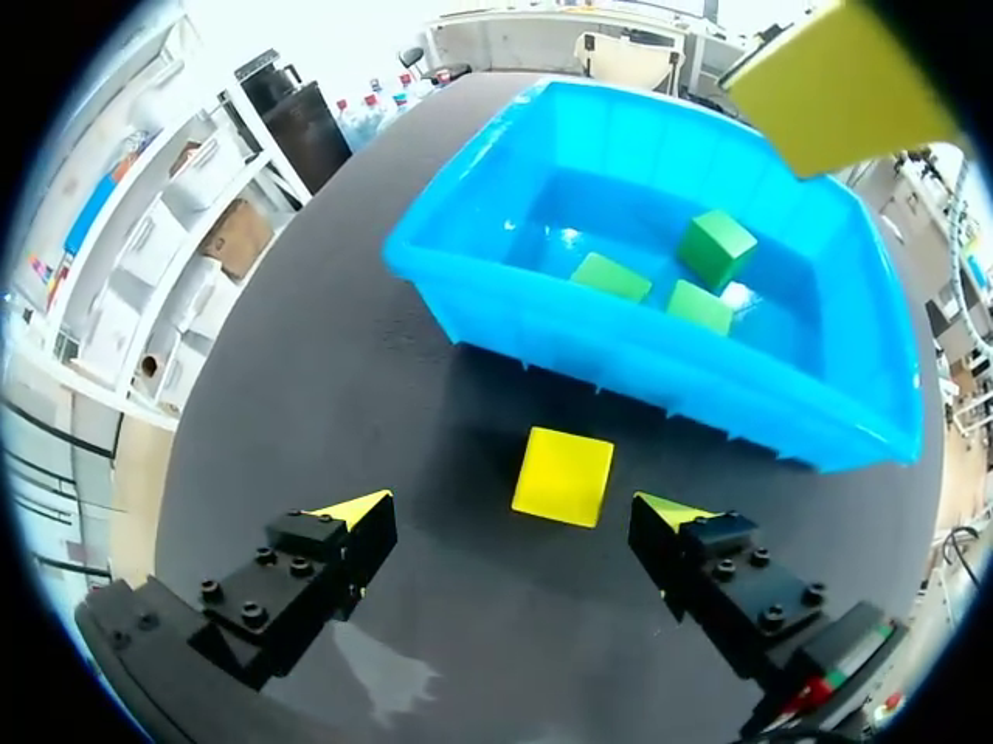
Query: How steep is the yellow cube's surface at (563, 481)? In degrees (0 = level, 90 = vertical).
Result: 4 degrees
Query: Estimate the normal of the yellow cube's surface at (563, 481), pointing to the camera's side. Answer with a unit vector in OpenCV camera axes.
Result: [-0.18, -0.29, -0.94]
